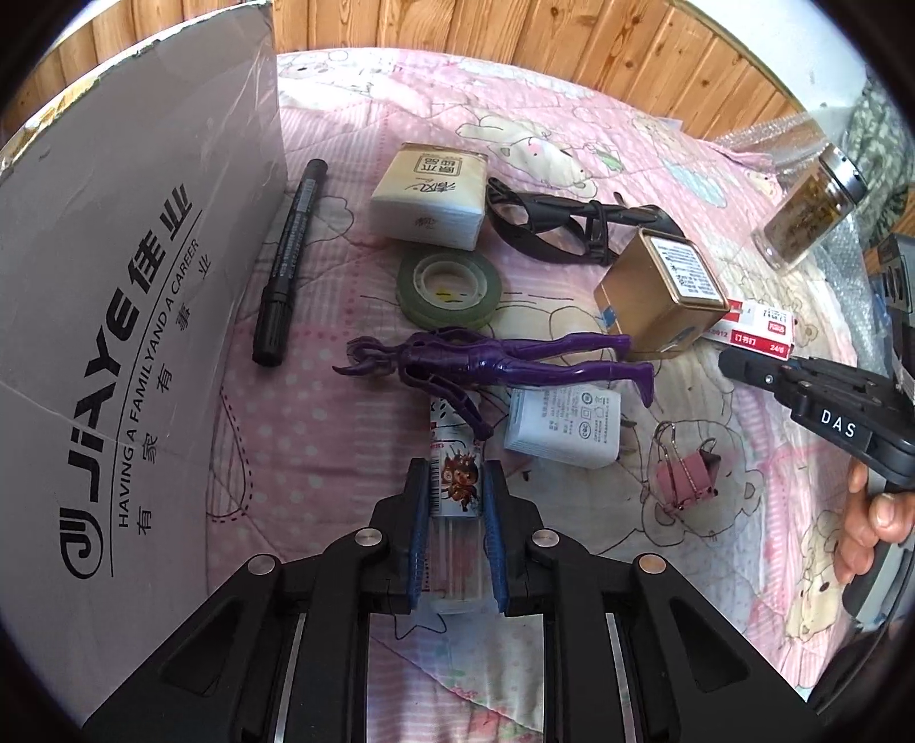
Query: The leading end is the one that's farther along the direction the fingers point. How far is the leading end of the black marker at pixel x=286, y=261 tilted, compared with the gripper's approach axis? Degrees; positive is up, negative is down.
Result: 54
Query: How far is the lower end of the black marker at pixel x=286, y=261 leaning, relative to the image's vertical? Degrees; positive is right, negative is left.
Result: -14
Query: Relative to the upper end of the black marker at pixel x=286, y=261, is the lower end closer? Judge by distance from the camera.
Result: yes
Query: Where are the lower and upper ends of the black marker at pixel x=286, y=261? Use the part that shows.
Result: x=266, y=366 and x=318, y=159
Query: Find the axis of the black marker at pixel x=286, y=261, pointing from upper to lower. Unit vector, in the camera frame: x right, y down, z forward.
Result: [0.06, 0.93, -0.37]
